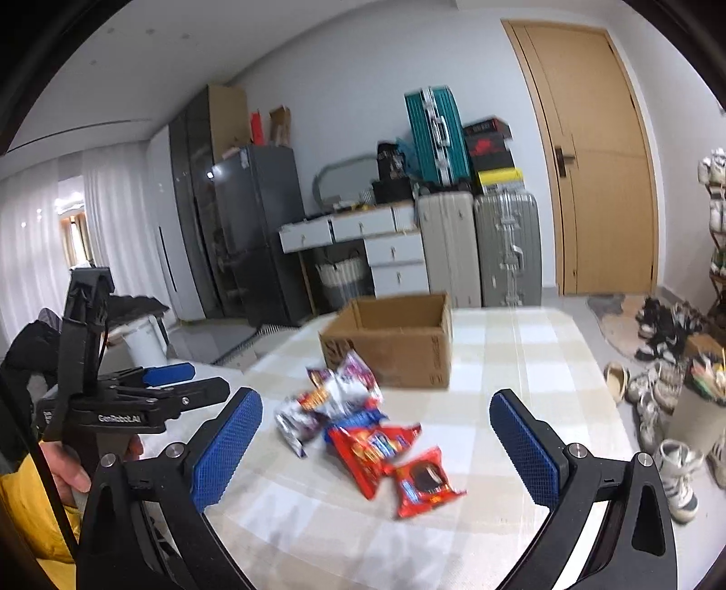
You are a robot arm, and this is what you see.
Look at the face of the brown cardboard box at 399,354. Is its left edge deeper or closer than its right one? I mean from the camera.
deeper
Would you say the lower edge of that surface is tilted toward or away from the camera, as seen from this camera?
away
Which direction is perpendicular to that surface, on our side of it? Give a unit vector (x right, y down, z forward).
(-0.35, 0.34, -0.88)
